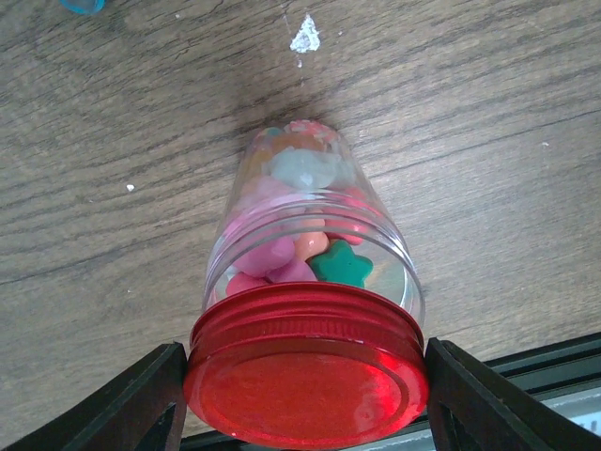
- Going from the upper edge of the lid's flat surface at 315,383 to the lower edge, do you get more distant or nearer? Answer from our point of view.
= more distant
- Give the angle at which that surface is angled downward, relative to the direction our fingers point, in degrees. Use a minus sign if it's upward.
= 15
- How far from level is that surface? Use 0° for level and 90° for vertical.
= 12 degrees
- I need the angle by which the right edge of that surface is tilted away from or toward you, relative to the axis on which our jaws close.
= 0 degrees
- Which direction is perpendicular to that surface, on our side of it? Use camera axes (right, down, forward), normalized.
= (-0.01, 0.63, -0.78)
